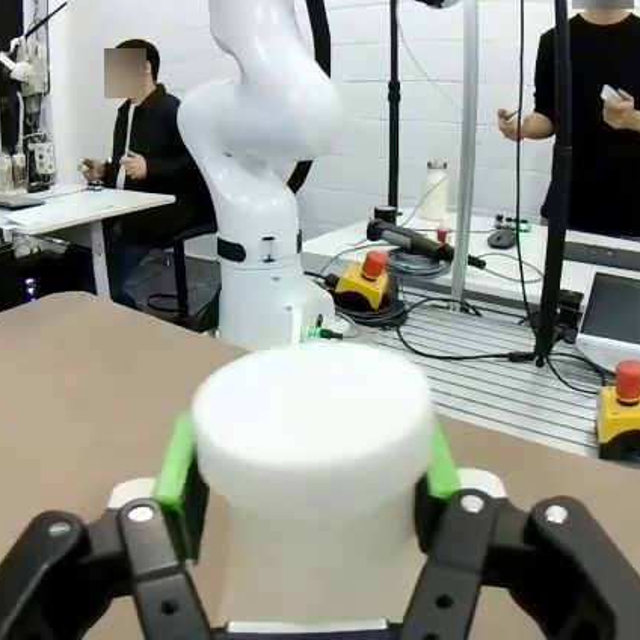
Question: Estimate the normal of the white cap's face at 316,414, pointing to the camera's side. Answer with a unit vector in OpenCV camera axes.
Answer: (-0.06, -0.92, -0.40)

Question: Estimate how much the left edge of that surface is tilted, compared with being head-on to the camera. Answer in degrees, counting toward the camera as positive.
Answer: -7

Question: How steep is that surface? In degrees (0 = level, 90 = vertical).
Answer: 3°

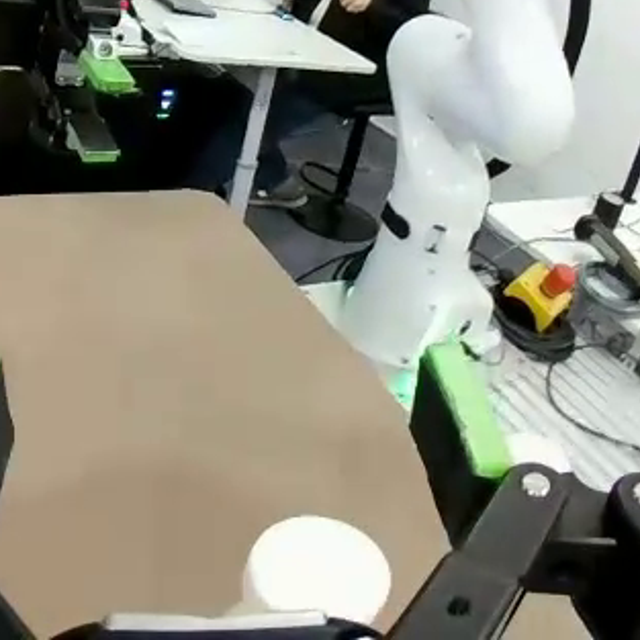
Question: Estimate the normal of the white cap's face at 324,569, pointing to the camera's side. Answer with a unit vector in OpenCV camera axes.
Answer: (0.22, -0.81, -0.54)

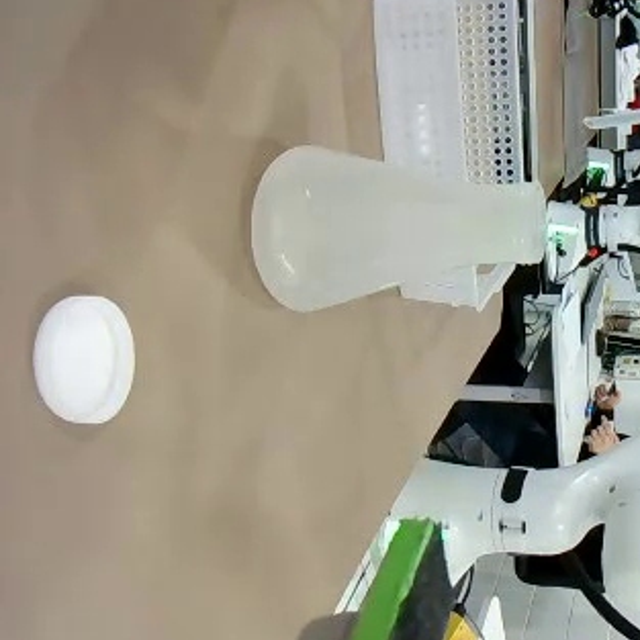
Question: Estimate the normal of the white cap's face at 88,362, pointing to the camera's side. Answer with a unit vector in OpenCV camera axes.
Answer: (0.87, 0.00, -0.50)

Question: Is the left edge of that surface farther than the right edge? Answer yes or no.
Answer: No

